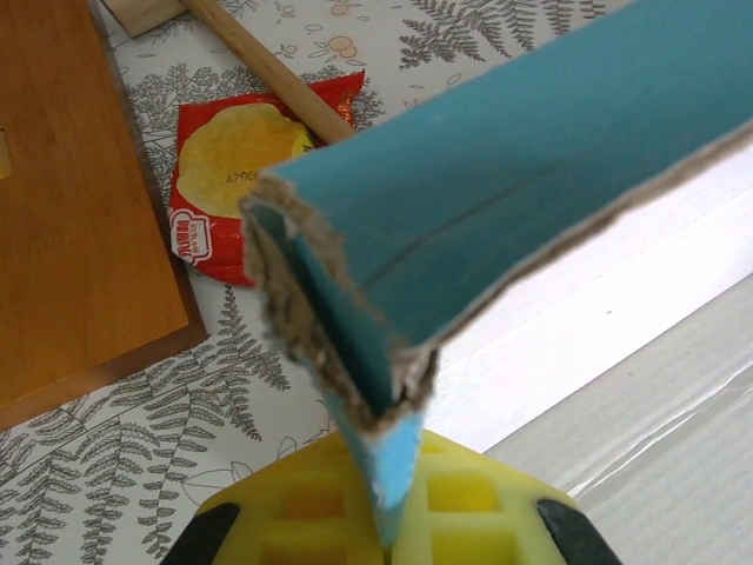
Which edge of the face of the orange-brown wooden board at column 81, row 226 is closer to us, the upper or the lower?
the lower edge
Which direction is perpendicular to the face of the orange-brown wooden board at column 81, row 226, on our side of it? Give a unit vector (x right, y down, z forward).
[-0.04, -0.38, -0.92]
